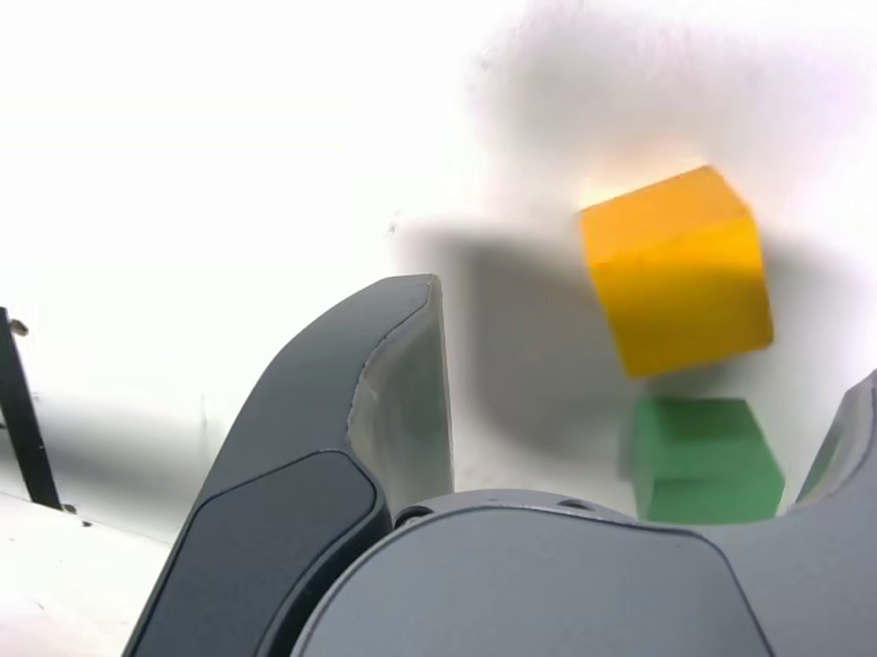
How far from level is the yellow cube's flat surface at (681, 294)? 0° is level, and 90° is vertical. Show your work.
Normal (right, down, forward): (-0.13, 0.49, -0.86)
Up: (-0.15, 0.53, -0.83)
Result: 3°
